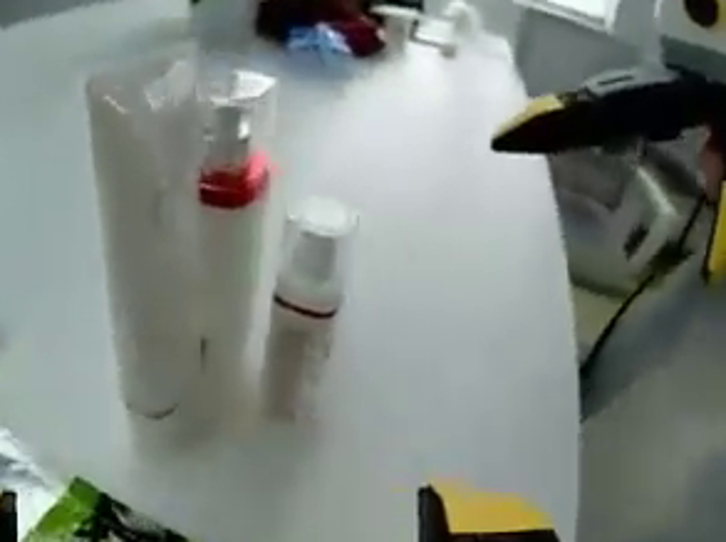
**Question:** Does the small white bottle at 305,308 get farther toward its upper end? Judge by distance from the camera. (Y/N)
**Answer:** N

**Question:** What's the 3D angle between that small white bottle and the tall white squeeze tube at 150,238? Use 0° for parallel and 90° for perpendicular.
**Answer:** 5 degrees

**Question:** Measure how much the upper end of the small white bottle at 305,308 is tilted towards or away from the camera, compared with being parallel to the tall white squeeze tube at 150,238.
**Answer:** away from the camera by 5 degrees

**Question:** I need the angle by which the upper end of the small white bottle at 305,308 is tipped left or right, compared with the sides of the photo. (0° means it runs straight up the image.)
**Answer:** right by 12 degrees

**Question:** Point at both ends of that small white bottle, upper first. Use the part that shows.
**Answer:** 326,199 and 280,417

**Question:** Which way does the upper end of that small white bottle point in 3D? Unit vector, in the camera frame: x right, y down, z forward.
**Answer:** x=0.22, y=-0.85, z=-0.48

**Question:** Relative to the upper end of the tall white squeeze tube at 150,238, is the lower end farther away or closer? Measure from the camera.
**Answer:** farther away

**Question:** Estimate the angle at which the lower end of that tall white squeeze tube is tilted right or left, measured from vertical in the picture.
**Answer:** right by 2 degrees

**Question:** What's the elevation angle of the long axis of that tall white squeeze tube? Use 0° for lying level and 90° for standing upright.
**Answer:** 89 degrees

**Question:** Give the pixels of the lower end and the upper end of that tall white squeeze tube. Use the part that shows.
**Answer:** 159,417 and 146,58

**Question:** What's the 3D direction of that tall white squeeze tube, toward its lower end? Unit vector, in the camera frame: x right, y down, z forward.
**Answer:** x=-0.20, y=0.80, z=0.56

